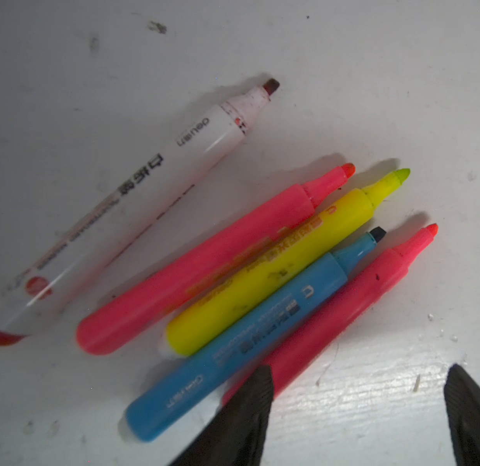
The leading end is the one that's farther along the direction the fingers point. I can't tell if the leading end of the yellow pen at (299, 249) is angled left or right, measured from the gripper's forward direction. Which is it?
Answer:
Right.
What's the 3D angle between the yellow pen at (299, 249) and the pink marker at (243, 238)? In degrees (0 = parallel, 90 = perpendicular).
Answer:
2°.
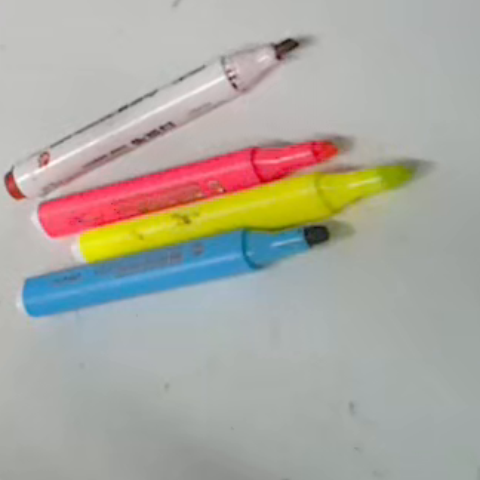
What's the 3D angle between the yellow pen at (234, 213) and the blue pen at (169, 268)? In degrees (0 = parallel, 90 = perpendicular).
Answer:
2°.
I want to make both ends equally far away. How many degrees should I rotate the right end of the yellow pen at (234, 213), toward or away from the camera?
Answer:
Turn it 22° away from the camera.
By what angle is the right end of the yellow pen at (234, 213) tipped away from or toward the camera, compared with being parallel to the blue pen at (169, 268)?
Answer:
2° away from the camera.
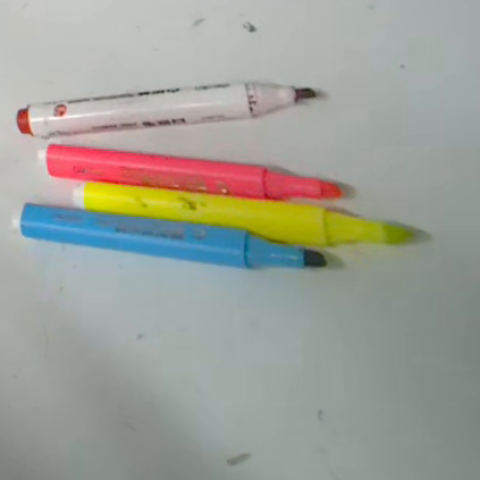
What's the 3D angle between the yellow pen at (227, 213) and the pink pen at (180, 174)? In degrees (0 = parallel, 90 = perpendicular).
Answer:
2°.
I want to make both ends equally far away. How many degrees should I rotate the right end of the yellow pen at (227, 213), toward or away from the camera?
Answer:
Turn it 9° away from the camera.
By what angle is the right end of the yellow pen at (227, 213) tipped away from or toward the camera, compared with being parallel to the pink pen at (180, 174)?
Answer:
2° away from the camera.
